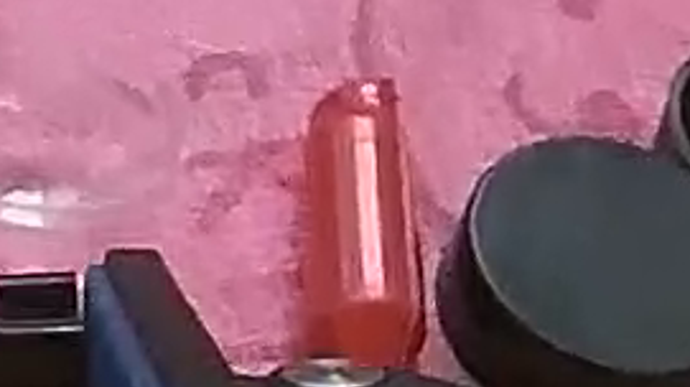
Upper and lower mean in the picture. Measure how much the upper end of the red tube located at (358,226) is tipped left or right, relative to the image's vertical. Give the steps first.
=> Ends: upper (347,81); lower (367,371)
Result: 4° left
